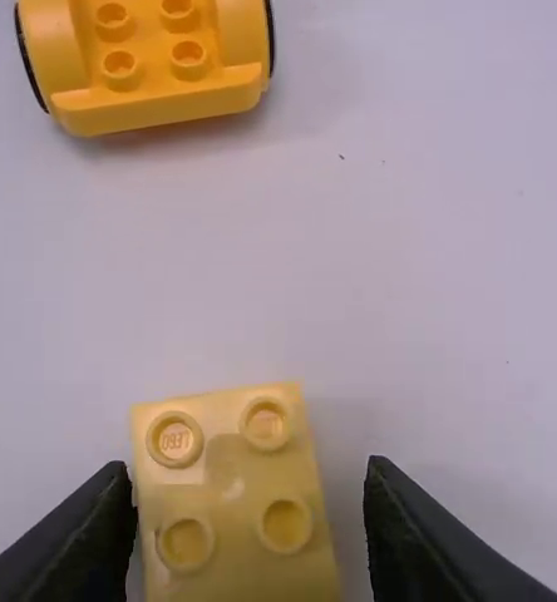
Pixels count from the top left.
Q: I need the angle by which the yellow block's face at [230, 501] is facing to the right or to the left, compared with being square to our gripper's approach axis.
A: 1° right
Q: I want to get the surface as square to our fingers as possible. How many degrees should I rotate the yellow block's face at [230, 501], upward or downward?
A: Turn it 44° down
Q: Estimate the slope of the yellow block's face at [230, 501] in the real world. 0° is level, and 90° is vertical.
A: 2°
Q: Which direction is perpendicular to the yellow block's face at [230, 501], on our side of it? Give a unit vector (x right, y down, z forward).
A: (0.07, -0.33, -0.94)
